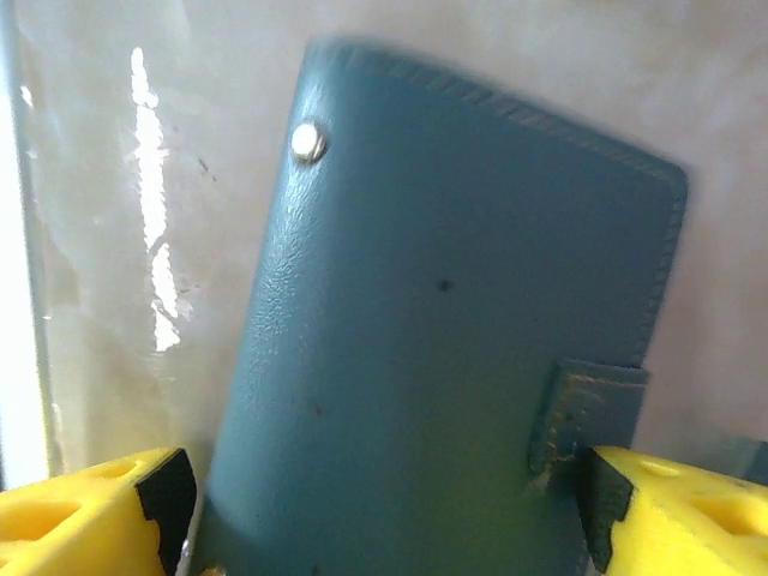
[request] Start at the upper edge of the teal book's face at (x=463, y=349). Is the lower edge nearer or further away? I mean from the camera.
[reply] Further away
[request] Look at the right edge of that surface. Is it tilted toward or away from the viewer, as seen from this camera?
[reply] Away
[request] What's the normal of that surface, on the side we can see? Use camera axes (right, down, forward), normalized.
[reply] (0.32, 0.12, -0.94)
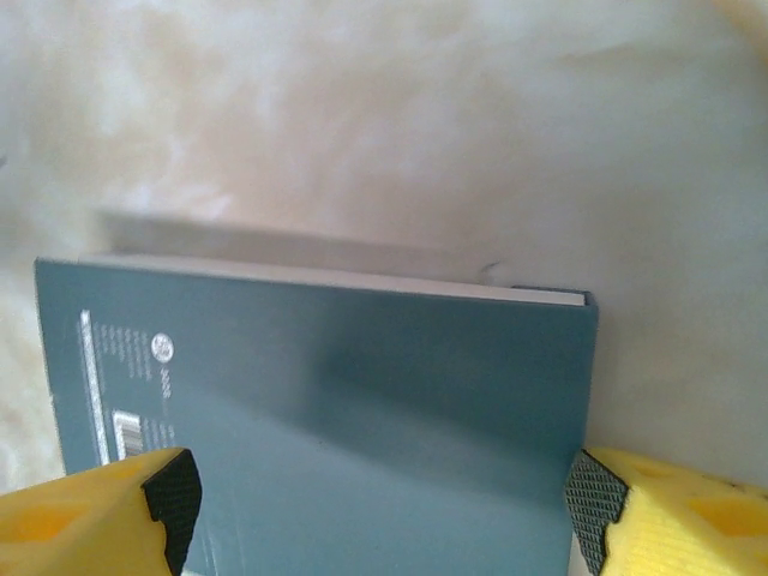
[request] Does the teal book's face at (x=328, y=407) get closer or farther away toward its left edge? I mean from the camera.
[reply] Farther away
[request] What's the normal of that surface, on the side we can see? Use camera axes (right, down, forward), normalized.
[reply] (-0.34, 0.19, -0.92)
